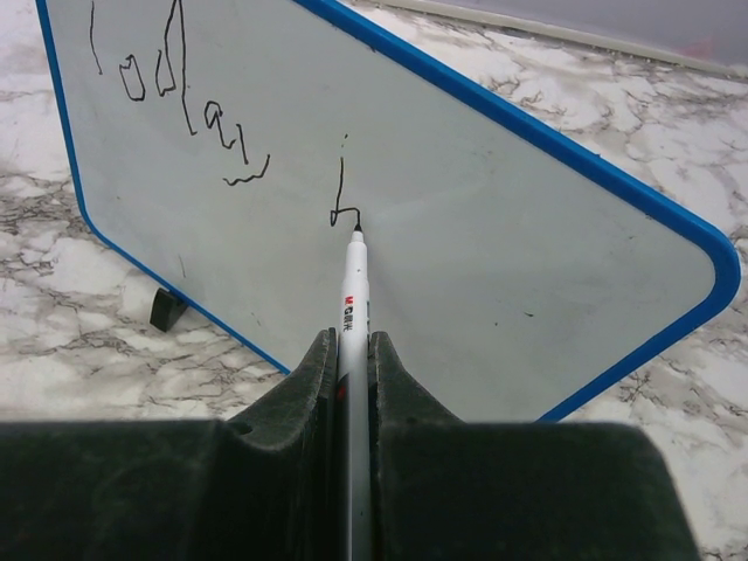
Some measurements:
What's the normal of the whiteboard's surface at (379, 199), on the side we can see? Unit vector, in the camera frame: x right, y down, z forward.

x=-0.47, y=0.56, z=-0.68

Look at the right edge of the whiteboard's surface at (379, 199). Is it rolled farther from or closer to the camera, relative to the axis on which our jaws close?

closer to the camera

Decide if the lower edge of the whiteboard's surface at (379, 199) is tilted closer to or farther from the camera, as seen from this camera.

farther from the camera

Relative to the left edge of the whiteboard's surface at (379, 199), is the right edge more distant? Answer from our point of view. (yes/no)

no

